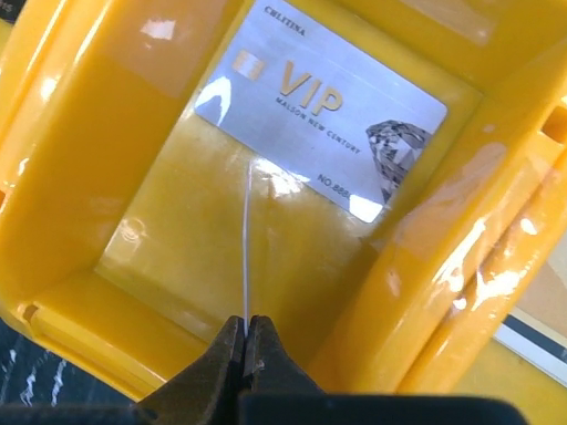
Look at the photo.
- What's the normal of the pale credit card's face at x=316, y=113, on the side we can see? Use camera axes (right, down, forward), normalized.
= (-0.09, 0.02, -1.00)
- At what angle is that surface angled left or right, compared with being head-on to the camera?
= 1° left
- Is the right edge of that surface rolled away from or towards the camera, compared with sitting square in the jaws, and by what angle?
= 7° towards the camera
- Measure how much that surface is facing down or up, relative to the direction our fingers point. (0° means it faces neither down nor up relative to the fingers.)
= 42° up
